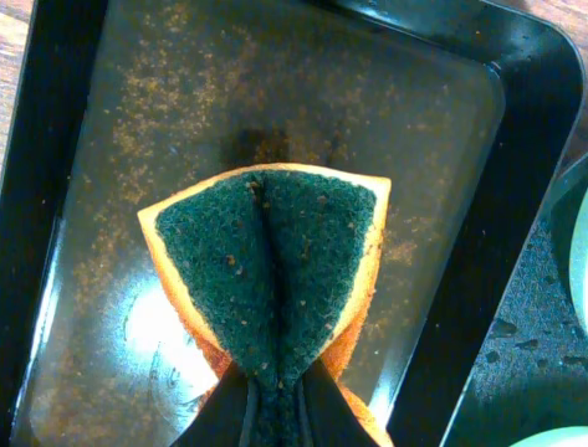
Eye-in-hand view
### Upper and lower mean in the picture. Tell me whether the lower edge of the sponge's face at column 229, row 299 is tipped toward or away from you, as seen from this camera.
Toward

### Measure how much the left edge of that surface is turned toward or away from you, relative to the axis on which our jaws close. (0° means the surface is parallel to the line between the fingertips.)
Away by 2°

